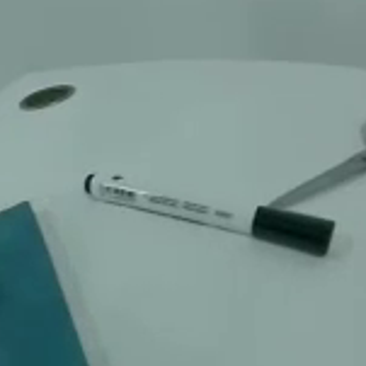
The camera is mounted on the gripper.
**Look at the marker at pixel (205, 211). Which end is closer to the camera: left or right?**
right

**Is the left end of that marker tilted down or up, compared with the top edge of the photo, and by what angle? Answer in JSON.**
{"direction": "up", "degrees": 12}

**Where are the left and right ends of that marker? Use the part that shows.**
(84, 189) and (331, 241)

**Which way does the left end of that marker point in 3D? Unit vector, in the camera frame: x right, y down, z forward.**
x=-0.91, y=-0.15, z=0.38

